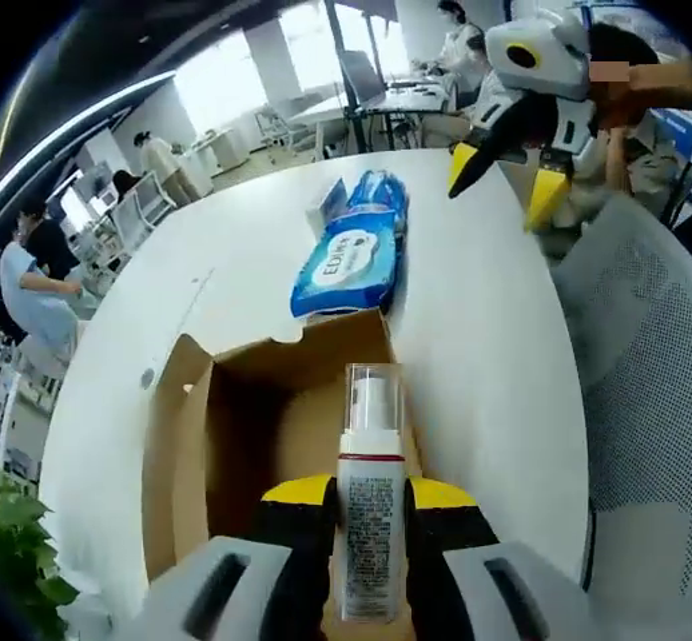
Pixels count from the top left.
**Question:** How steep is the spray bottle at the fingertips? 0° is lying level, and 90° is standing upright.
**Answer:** 2°

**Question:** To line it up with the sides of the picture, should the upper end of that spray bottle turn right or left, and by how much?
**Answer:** 0°

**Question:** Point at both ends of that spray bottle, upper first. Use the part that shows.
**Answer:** column 372, row 365 and column 371, row 621

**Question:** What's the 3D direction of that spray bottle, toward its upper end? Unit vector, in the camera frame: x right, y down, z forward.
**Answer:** [0.05, -0.81, 0.58]

